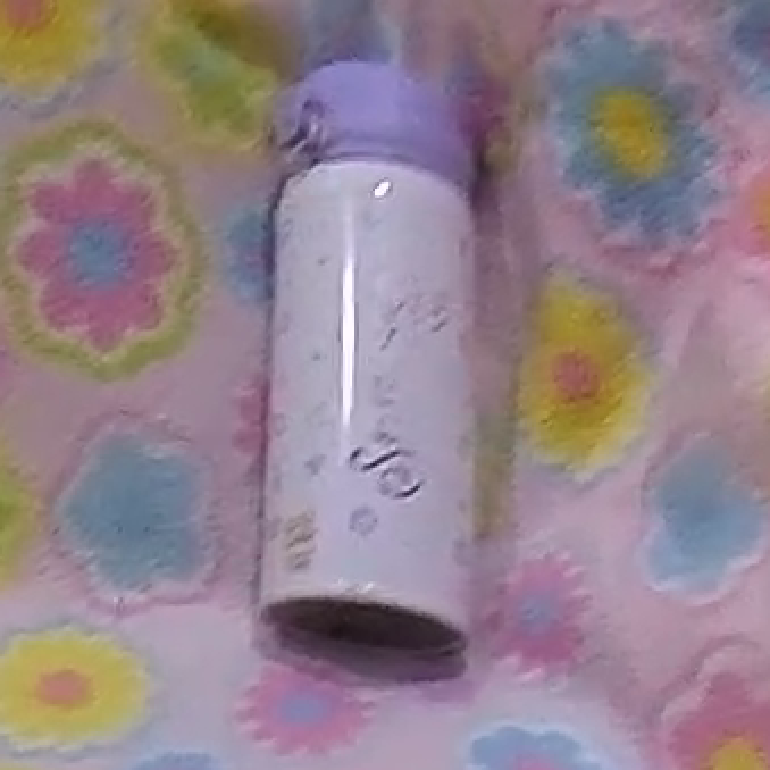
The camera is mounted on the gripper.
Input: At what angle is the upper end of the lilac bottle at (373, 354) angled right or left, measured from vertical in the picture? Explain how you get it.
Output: Ends: upper (372, 57); lower (358, 655)
Result: 1° right
